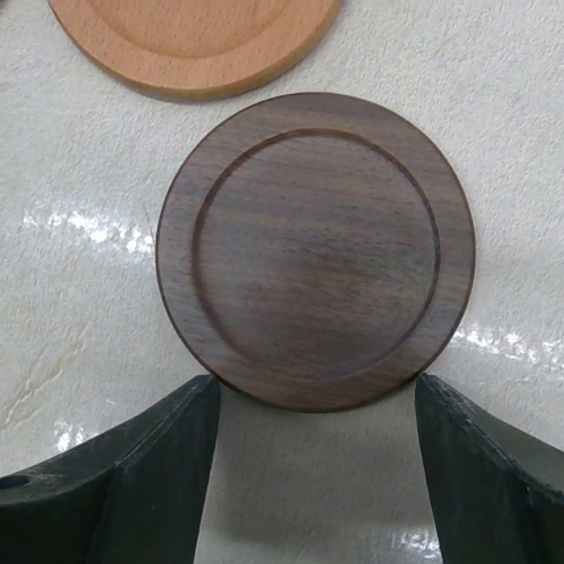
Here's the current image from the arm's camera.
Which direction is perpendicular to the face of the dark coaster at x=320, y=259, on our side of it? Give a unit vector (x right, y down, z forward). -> [-0.08, -0.10, -0.99]
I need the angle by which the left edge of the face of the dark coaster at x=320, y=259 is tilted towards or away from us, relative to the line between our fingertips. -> 0°
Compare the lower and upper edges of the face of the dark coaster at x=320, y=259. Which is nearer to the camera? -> lower
